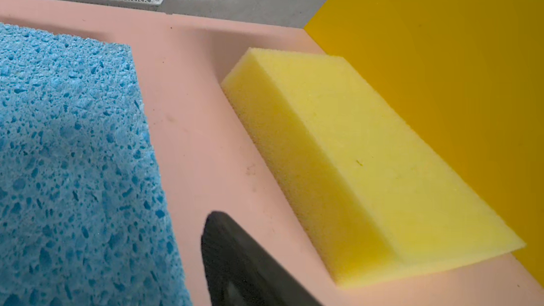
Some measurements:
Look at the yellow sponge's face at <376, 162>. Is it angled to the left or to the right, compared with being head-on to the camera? Right.
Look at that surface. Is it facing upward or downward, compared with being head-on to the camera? Up.
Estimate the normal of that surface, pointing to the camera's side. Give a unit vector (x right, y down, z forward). (0.59, -0.54, -0.61)
